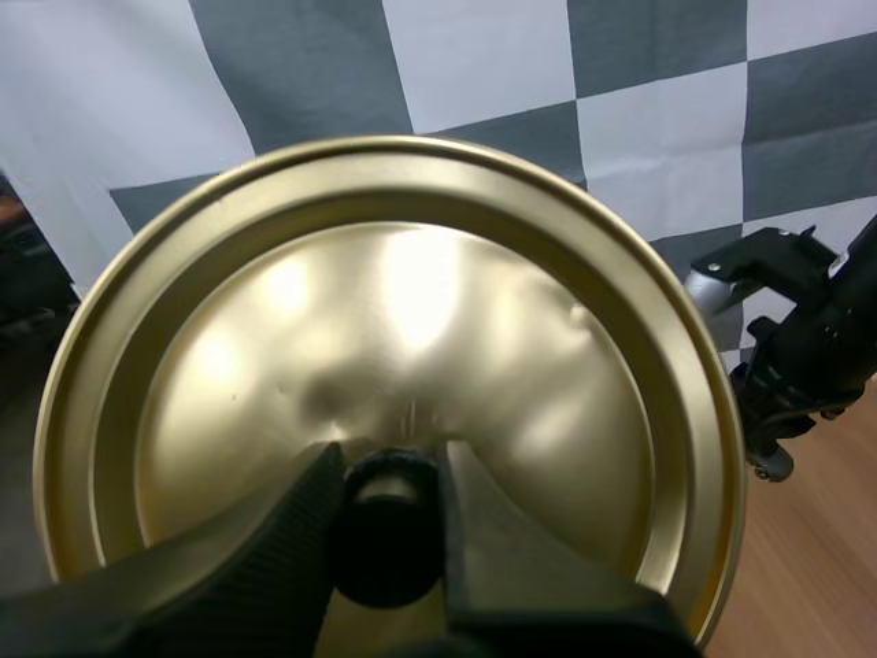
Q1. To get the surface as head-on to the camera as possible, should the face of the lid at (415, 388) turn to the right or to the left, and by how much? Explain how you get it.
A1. Normal (right, down, forward): x=-0.04, y=-0.01, z=-1.00
Result: Turn it right by 5°

